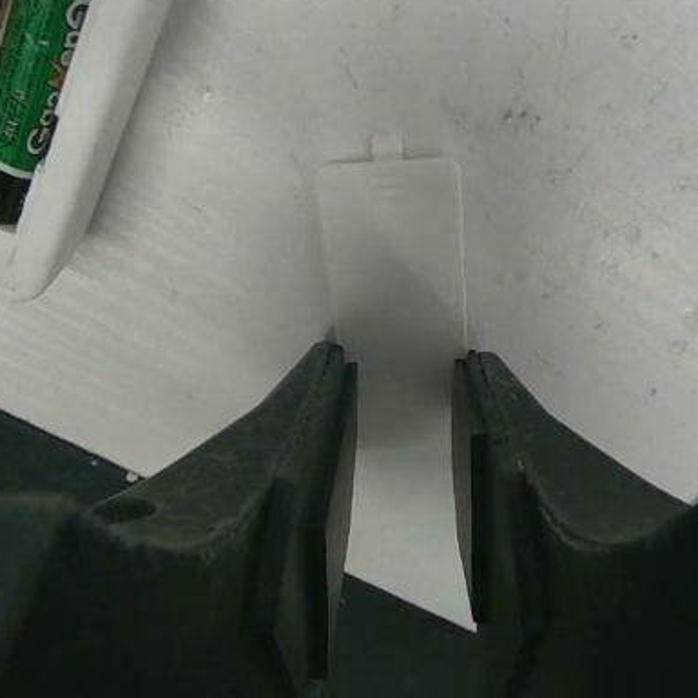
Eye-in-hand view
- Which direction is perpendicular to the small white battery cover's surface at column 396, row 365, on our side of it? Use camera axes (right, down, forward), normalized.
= x=-0.04, y=0.58, z=-0.82
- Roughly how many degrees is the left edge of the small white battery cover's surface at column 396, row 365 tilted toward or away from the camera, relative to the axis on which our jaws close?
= 2° toward
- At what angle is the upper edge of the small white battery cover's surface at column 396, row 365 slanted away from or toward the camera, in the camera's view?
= 36° toward
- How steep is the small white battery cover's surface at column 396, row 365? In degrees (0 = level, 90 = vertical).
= 0°
